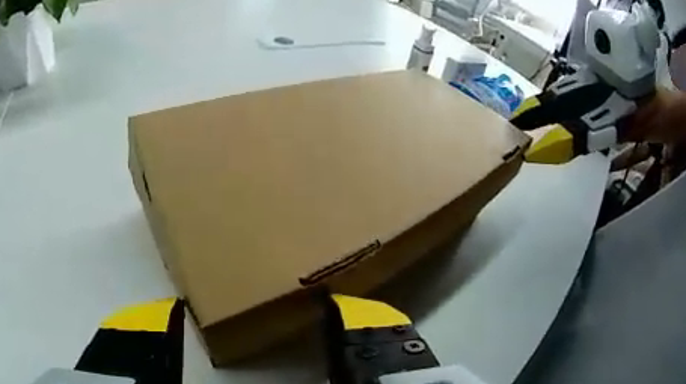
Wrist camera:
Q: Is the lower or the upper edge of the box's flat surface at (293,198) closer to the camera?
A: the lower edge
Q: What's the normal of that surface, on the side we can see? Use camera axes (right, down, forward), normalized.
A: [0.20, -0.71, -0.68]
